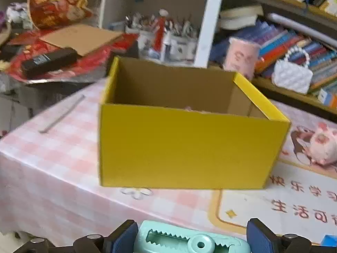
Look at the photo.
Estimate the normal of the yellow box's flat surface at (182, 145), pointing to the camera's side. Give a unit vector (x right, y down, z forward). x=0.11, y=0.49, z=-0.86
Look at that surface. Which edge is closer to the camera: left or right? Left.
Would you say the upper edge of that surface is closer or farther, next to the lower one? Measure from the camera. Closer.
